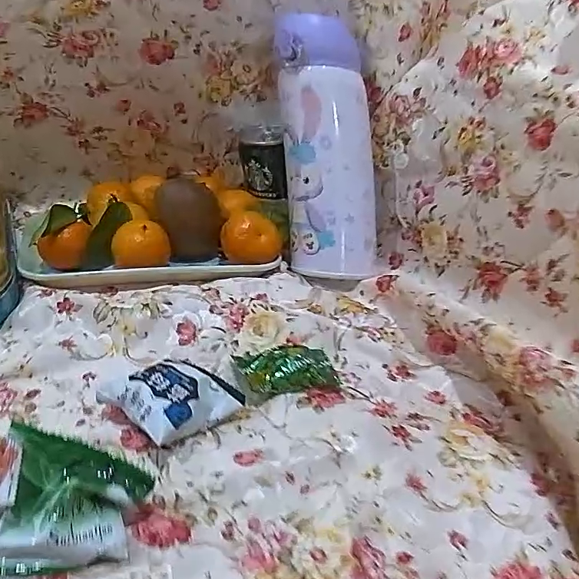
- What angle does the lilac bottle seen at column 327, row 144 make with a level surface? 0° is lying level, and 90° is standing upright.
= 68°
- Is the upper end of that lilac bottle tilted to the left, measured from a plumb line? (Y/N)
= Y
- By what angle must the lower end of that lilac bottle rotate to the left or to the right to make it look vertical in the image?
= turn it 7° to the left
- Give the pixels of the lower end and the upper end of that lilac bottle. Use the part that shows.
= column 336, row 278 and column 305, row 13
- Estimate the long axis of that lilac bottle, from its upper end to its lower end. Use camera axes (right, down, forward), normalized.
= [0.01, 0.99, 0.17]
